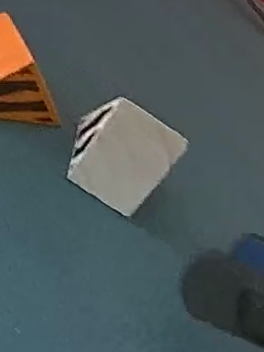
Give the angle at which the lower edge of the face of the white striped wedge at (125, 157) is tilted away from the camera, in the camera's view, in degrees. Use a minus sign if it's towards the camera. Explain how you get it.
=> Normal (right, down, forward): x=-0.09, y=0.56, z=-0.82
Result: 33
